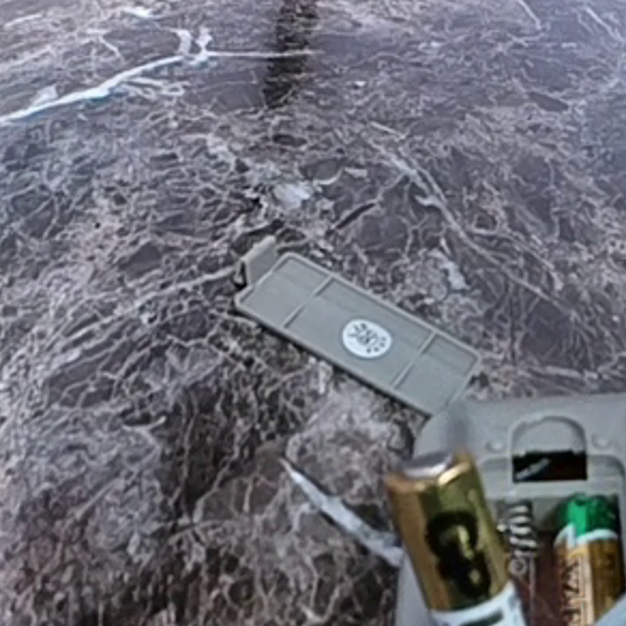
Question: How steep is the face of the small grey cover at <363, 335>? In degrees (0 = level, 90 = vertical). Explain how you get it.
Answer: Normal (right, down, forward): [0.14, -0.69, -0.71]
Up: [0.13, -0.71, -0.69]
Result: 2 deg.

